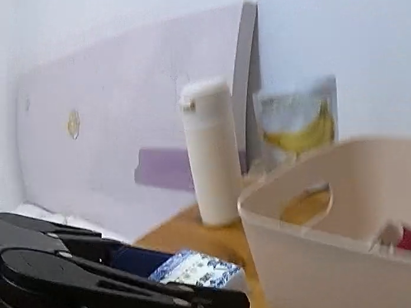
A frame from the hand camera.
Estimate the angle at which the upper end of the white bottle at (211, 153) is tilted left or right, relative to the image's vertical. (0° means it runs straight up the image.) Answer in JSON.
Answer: {"direction": "left", "degrees": 9}
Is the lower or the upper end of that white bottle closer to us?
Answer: The upper end
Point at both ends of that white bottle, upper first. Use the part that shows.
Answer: (202, 81) and (226, 224)
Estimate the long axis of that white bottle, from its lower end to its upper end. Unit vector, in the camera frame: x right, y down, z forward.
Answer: x=-0.20, y=-0.94, z=-0.28
